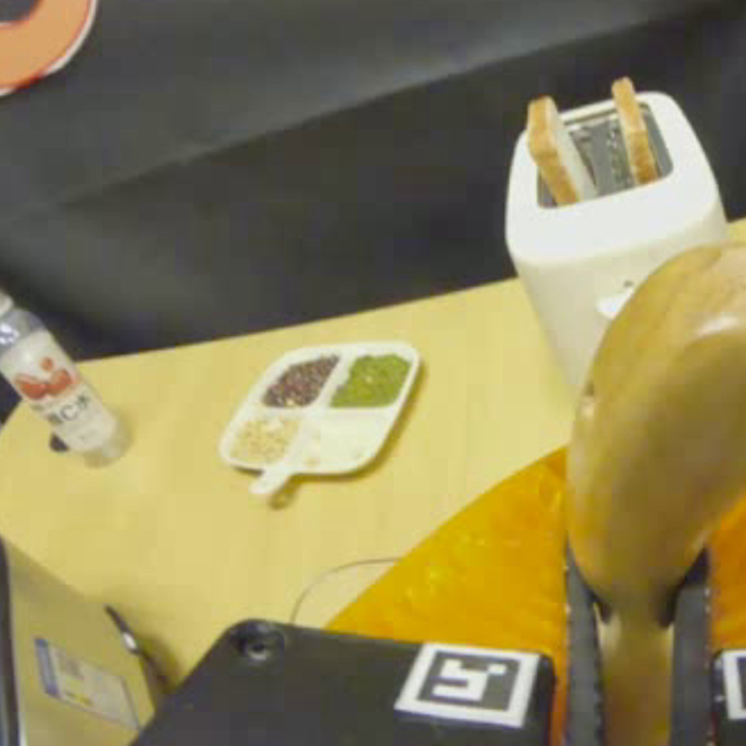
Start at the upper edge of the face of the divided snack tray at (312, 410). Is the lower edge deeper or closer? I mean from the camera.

Closer

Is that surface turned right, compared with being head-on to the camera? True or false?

False

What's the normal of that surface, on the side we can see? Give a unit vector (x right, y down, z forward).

x=-0.39, y=-0.72, z=-0.57

